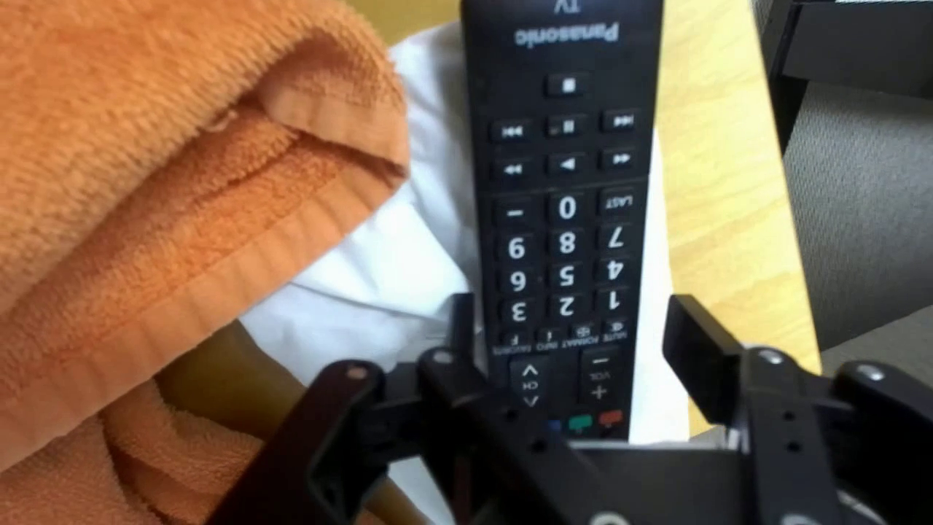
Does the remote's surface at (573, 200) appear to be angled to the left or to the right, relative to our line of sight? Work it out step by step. Normal (right, down, forward): x=0.10, y=0.40, z=-0.91
Result: To the right
